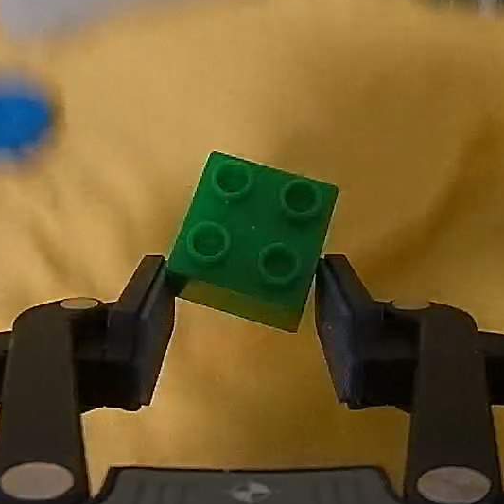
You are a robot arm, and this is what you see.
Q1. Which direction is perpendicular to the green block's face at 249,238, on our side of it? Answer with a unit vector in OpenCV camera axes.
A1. x=0.05, y=-0.36, z=-0.93

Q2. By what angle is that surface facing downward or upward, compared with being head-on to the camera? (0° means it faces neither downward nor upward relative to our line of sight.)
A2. 22° up.

